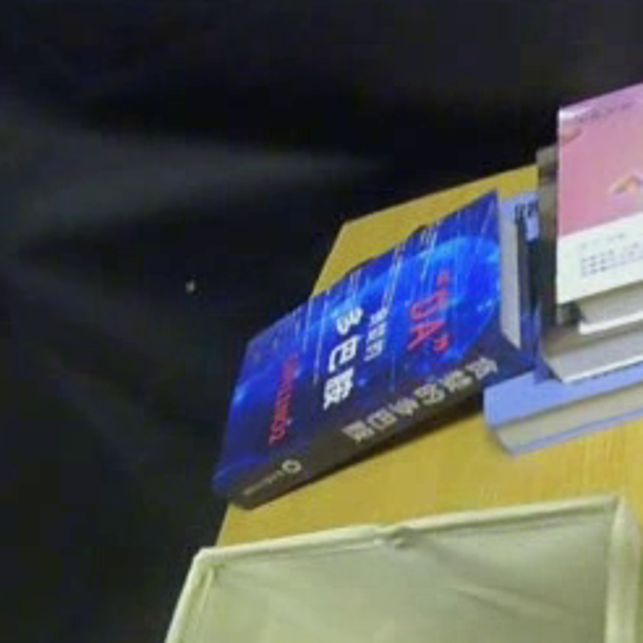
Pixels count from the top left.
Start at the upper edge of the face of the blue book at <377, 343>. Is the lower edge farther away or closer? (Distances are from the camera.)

closer

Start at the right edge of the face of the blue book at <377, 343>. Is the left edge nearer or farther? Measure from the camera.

farther

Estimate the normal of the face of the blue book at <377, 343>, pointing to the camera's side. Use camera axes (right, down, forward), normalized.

x=-0.71, y=-0.55, z=-0.44

